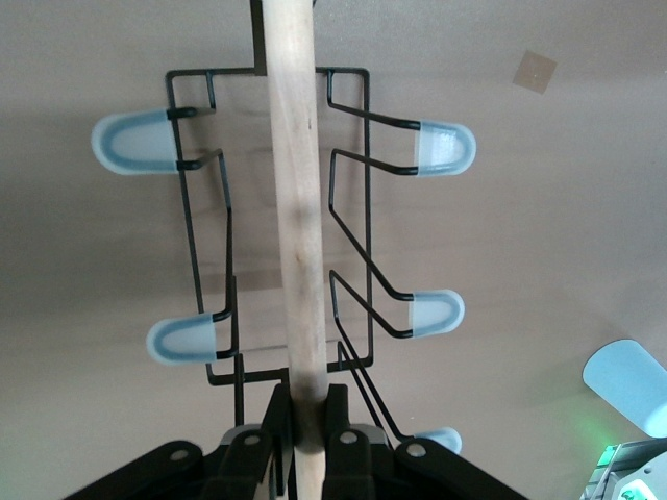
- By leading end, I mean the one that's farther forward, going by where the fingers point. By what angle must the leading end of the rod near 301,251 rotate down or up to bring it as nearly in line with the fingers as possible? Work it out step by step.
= Ends: lower 312,498; upper 289,0
Axis, upper to lower (right, down, forward): [0.02, 0.95, 0.32]
Fingers: [0.01, -0.08, 1.00]
Result: turn it up by 76 deg
